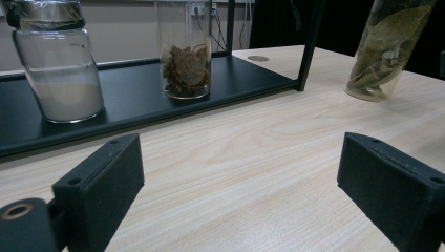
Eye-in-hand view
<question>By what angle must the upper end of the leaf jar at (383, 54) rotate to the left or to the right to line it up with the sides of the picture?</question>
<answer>Turn it left by 20 degrees.</answer>
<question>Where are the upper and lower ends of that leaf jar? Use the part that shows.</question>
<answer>(402, 0) and (366, 100)</answer>
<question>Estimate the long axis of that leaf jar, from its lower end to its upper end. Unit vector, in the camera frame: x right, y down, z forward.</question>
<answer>x=0.05, y=-0.89, z=-0.46</answer>
